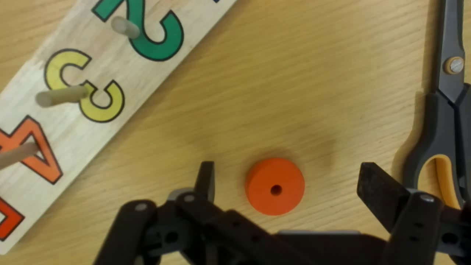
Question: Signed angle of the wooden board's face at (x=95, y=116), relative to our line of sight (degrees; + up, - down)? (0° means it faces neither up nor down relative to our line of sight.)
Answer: -12

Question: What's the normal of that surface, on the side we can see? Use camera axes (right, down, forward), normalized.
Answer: [0.10, 0.24, -0.96]

